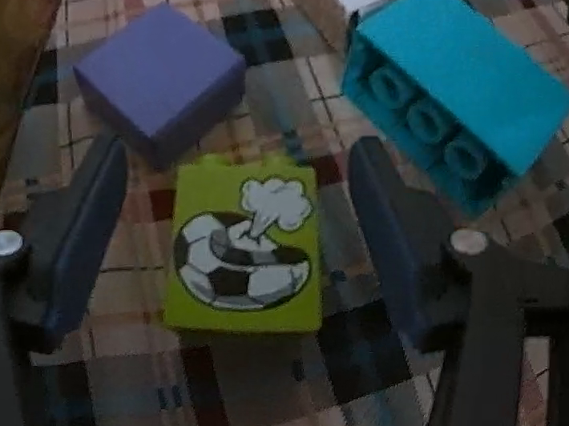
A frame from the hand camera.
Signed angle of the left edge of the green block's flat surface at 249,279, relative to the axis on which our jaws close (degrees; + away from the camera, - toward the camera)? 4
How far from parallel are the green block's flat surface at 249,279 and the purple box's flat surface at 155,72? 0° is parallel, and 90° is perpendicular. 18 degrees.
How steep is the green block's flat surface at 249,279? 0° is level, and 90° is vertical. 18 degrees.
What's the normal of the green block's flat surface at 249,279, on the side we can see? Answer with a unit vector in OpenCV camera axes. x=0.05, y=-0.05, z=-1.00
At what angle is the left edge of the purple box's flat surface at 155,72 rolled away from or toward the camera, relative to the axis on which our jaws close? 0 degrees.
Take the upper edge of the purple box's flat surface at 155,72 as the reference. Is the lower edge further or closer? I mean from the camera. Closer.
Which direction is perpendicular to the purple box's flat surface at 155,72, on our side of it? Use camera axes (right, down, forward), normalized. x=0.11, y=-0.34, z=-0.93
